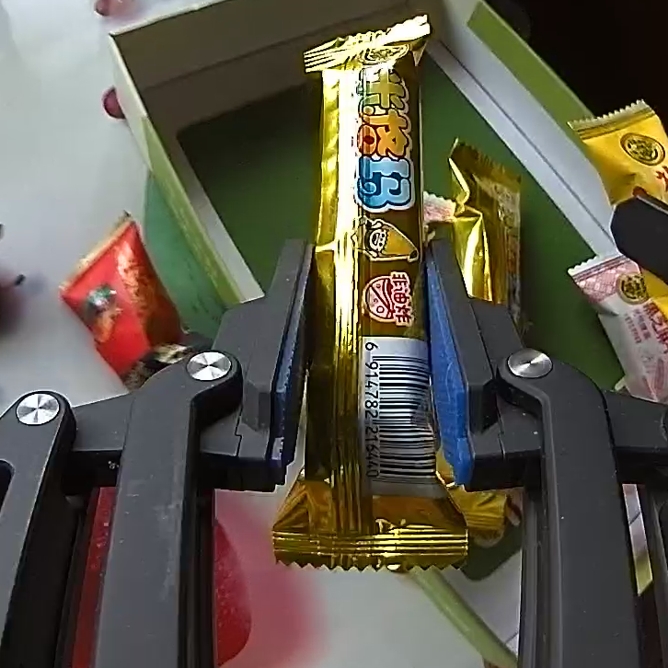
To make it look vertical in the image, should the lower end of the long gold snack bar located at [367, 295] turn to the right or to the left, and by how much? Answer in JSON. {"turn": "none", "degrees": 0}
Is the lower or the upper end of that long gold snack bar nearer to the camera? lower
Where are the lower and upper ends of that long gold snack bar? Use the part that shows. [368, 568] and [365, 16]
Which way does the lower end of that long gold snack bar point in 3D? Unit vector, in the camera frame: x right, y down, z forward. x=-0.02, y=0.98, z=-0.21
